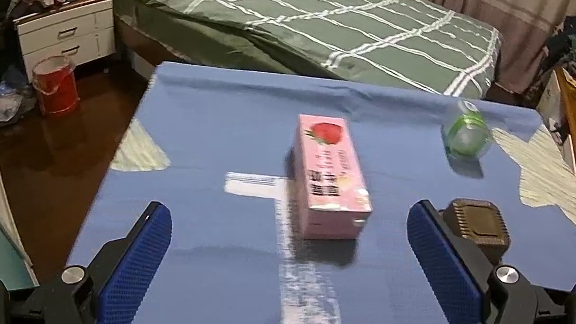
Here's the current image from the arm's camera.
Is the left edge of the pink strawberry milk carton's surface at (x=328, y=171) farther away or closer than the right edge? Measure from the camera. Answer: closer
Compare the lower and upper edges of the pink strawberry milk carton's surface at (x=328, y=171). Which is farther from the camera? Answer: the upper edge
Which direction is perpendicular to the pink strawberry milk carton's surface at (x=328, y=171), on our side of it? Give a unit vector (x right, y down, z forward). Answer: x=0.16, y=-0.72, z=-0.68
